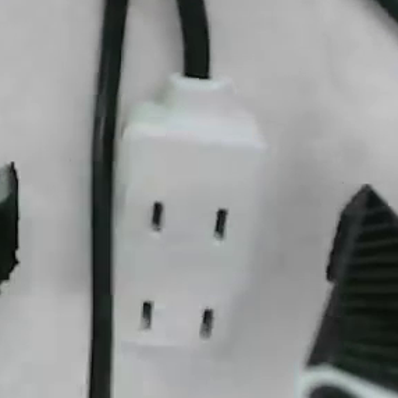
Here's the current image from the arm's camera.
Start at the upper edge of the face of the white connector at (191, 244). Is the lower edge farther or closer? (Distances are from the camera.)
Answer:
farther
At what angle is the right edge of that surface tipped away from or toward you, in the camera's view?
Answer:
5 degrees away
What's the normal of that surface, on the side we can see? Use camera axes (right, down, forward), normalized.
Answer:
x=0.09, y=0.51, z=-0.86
